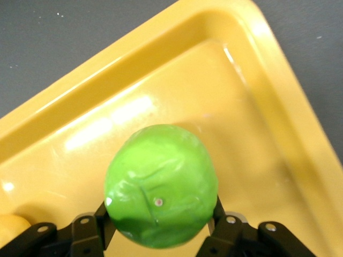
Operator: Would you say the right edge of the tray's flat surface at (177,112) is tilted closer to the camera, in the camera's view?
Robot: Yes
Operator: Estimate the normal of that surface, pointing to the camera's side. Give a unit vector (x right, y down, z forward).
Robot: x=-0.18, y=0.07, z=-0.98
